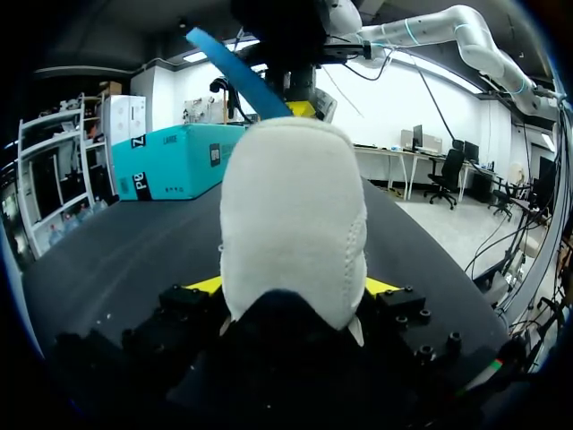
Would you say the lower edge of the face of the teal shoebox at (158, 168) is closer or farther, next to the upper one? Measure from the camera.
Farther.

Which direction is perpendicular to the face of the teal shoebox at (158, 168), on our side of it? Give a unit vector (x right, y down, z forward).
(-0.06, 0.42, -0.90)

